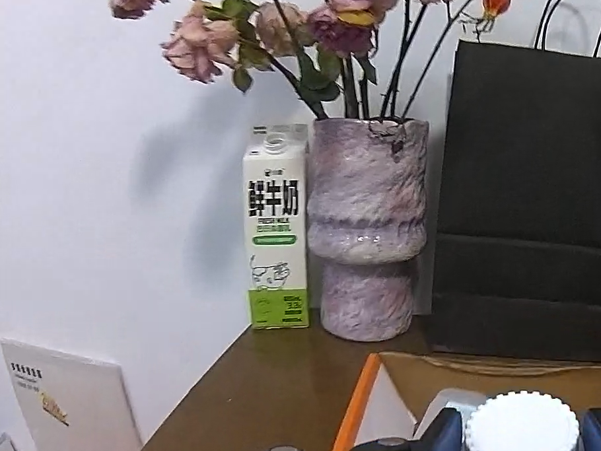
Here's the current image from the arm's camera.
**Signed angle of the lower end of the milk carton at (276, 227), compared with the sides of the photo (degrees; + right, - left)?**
2

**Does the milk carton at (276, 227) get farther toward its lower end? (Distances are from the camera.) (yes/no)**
Yes

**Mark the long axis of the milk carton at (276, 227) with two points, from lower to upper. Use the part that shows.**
(283, 329) and (276, 124)

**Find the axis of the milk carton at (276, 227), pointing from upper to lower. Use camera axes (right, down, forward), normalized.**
x=0.04, y=0.98, z=0.19

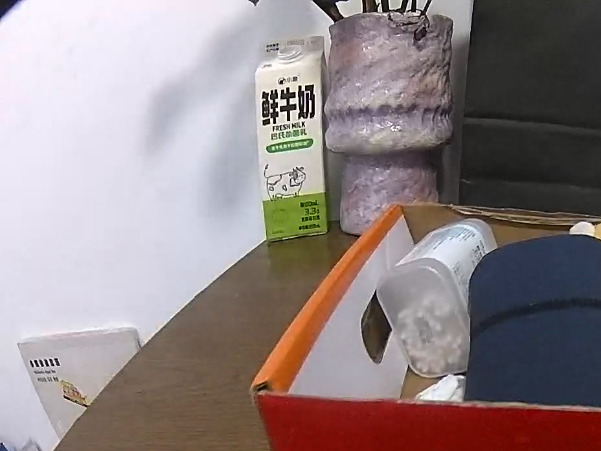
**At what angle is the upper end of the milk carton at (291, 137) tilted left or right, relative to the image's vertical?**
2° left

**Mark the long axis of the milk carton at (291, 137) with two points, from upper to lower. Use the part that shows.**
(291, 39) and (298, 238)

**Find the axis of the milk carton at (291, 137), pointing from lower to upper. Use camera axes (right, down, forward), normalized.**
x=-0.12, y=-0.97, z=-0.21

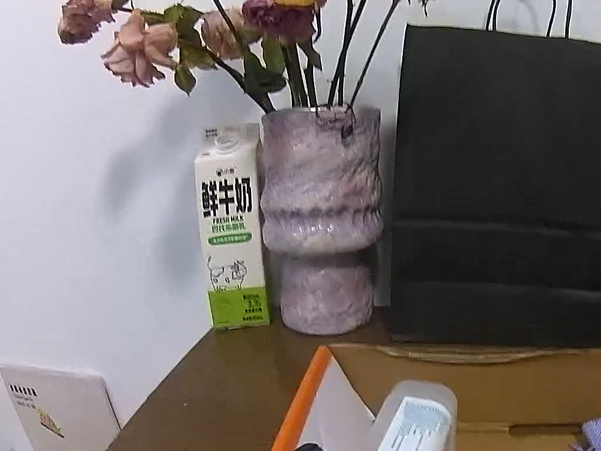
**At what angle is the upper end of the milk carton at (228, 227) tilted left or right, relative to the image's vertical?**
5° left

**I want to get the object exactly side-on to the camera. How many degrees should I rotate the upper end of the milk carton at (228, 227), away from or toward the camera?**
Turn it 9° away from the camera

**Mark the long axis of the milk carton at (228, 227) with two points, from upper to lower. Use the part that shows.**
(224, 126) and (241, 328)

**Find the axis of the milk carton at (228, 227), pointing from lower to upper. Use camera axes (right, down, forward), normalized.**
x=-0.07, y=-0.98, z=-0.16

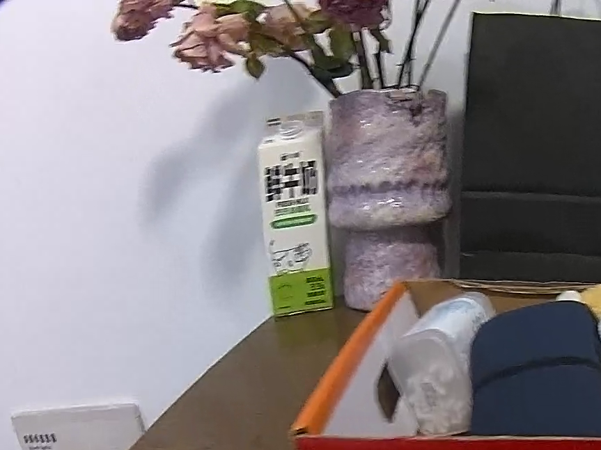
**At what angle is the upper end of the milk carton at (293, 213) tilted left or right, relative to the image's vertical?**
4° left

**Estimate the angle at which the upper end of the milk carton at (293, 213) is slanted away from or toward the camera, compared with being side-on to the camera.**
3° toward the camera

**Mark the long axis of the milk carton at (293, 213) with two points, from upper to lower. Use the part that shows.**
(289, 115) and (303, 312)

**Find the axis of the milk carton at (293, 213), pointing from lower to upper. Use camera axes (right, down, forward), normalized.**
x=-0.12, y=-0.99, z=-0.07

